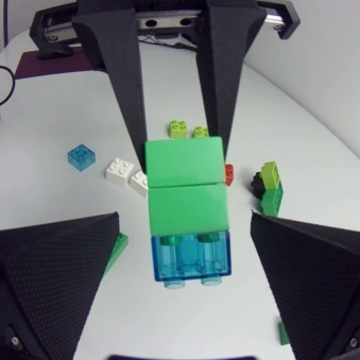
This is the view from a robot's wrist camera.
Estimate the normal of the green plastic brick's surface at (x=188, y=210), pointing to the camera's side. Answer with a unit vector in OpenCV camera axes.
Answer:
[-0.02, -0.09, -1.00]
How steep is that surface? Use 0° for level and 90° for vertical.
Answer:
41 deg
